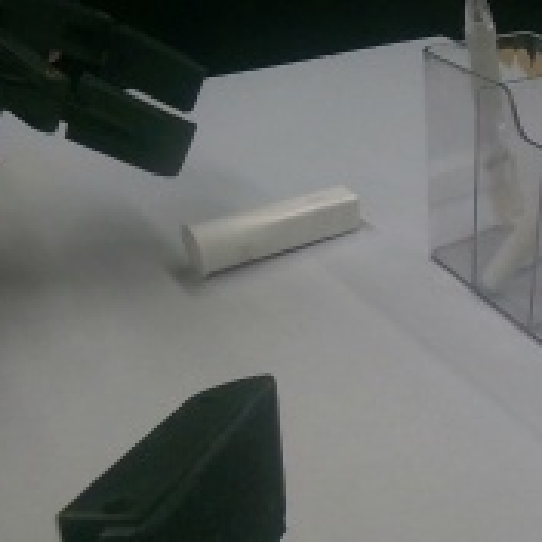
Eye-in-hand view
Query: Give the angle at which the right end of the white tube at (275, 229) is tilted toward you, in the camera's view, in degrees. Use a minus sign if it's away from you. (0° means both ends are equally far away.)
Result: -23
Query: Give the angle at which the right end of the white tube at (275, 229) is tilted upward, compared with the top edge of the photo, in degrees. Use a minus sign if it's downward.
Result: 16
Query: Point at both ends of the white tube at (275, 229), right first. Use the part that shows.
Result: (359, 205) and (187, 253)
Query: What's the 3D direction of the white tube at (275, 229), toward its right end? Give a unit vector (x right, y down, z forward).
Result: [0.88, -0.30, 0.36]
